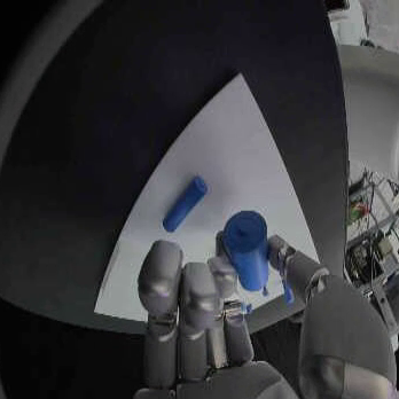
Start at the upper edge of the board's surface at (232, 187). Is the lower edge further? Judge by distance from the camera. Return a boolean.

True

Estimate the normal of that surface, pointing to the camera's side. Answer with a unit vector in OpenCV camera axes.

x=0.03, y=0.63, z=-0.77

